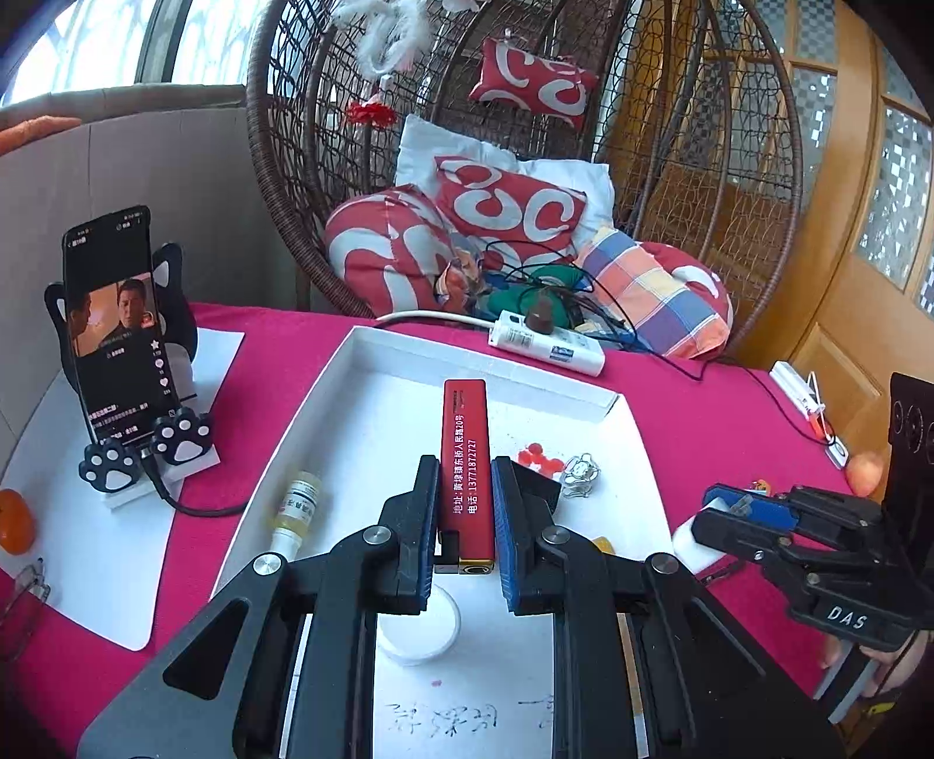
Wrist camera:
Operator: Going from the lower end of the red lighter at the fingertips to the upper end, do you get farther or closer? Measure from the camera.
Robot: farther
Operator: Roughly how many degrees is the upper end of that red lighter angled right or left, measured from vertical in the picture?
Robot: 2 degrees left
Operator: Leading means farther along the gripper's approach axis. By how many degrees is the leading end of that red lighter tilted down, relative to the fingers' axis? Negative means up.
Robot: -29
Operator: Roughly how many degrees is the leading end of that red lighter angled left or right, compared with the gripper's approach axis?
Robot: 1 degree left
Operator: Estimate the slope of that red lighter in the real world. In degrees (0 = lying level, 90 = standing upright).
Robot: 4 degrees
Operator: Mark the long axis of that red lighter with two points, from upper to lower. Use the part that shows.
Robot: 463,379 and 469,574
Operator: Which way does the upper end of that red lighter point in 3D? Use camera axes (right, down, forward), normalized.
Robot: [-0.03, -0.69, 0.72]
